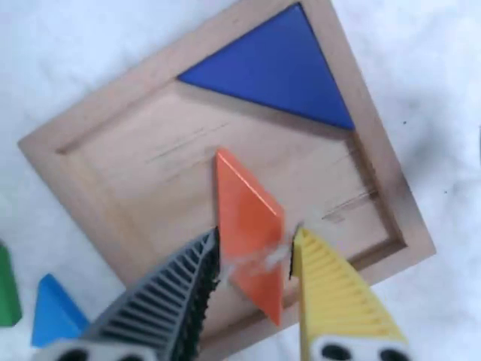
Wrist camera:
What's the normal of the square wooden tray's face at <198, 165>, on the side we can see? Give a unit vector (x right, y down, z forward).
(0.02, 0.26, -0.96)

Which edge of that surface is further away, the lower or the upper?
The lower edge

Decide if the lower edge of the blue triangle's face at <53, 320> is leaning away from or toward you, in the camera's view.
Away from me

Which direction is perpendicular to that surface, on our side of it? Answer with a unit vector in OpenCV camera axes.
(0.01, 0.25, -0.97)

